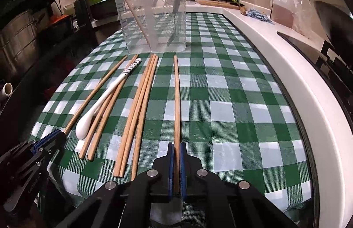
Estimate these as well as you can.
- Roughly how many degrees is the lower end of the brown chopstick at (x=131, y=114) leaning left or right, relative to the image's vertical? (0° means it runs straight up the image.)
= 17 degrees left
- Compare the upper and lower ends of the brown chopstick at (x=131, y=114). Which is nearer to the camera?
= the lower end
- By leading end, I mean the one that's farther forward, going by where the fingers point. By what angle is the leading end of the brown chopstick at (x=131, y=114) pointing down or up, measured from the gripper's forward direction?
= 37 degrees up
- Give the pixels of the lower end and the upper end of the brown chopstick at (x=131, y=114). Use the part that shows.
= (x=115, y=176) and (x=153, y=54)
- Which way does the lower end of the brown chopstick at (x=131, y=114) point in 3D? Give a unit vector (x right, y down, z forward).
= (-0.06, 0.79, -0.62)
